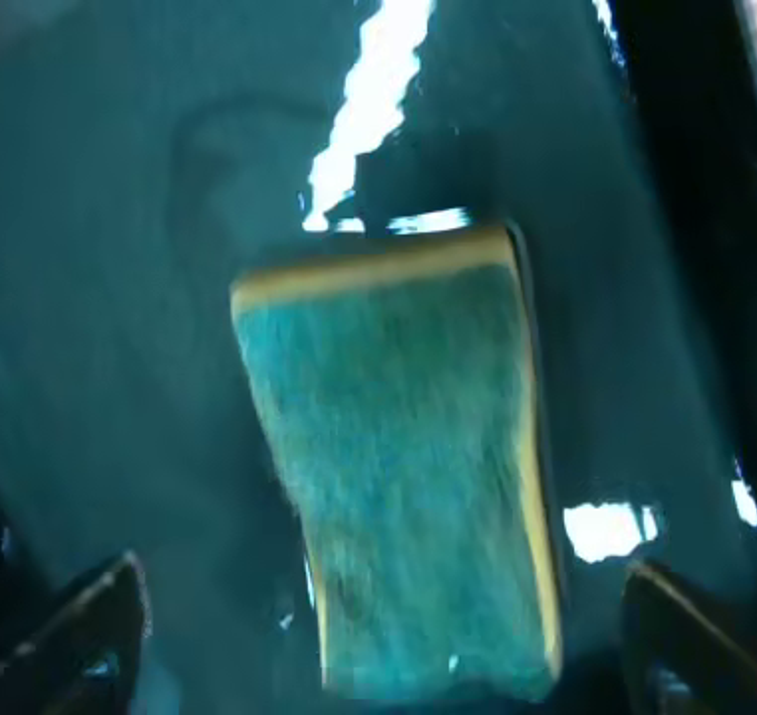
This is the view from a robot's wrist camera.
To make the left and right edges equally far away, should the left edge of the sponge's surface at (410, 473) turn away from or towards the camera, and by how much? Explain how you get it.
Normal (right, down, forward): [-0.06, 0.22, -0.97]
Result: Turn it 1° towards the camera.

